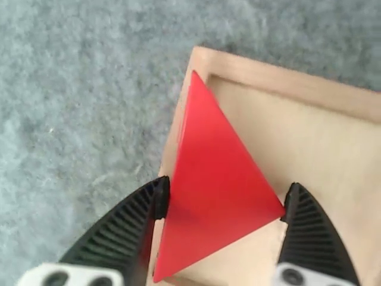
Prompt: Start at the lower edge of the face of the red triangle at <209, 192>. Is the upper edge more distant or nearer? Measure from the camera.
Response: Nearer.

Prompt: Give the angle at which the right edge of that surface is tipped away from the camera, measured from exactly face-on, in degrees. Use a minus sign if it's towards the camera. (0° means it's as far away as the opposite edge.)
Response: -1

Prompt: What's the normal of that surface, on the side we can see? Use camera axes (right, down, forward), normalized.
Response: [-0.07, 0.22, -0.97]

